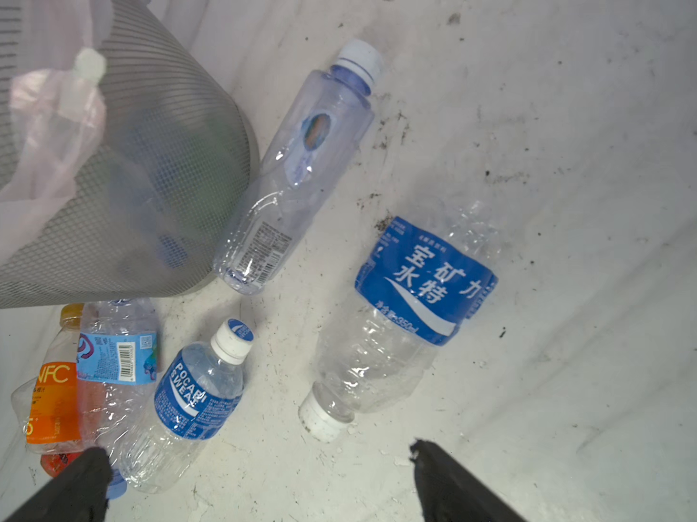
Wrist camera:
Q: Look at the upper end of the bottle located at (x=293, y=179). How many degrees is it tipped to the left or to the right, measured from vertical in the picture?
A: to the right by 30 degrees
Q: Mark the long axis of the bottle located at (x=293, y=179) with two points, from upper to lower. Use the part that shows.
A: (x=369, y=45) and (x=232, y=287)
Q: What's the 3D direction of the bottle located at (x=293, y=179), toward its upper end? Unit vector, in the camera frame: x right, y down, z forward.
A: (0.55, -0.83, -0.04)
